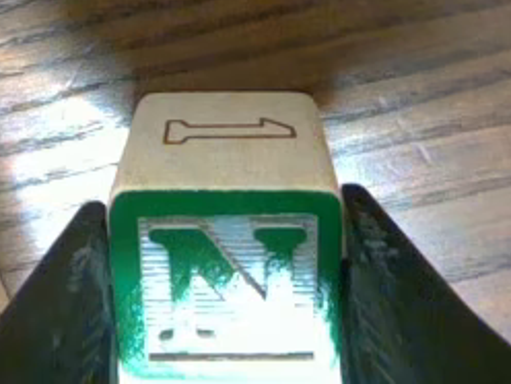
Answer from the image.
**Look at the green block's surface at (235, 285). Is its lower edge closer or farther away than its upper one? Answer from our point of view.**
farther away

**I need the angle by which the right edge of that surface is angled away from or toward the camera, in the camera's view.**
away by 2°

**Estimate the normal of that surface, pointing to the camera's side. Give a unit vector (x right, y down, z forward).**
(0.05, 0.41, -0.91)

